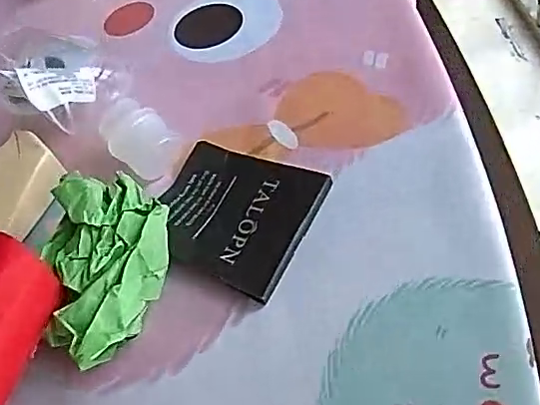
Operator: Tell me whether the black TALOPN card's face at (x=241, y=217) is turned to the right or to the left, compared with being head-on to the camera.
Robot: Left.
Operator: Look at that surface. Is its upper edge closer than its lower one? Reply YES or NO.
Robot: NO
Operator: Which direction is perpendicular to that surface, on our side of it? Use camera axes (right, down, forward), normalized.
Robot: [-0.33, -0.55, -0.77]
